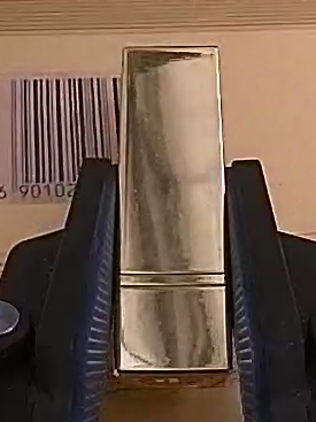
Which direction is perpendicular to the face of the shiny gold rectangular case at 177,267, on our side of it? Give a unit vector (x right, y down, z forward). [0.03, -0.26, -0.96]
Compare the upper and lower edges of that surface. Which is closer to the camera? lower
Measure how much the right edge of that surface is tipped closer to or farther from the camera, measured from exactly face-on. farther by 3 degrees
